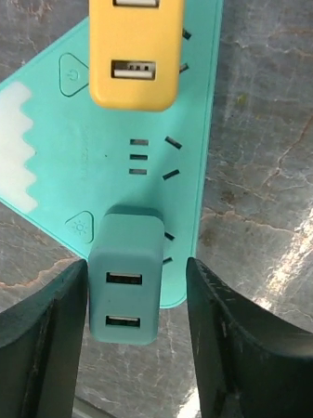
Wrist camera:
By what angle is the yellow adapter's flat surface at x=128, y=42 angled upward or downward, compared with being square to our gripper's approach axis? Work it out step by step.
Normal (right, down, forward): [-0.04, 0.34, -0.94]
Fingers: [-0.03, -0.74, 0.67]
Result: 28 degrees up

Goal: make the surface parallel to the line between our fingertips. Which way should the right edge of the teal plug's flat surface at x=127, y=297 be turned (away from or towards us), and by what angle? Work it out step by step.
Normal (right, down, forward): [-0.01, 0.27, -0.96]
Line between the fingertips: [1.00, 0.00, 0.04]
Result: turn it 3 degrees away from us

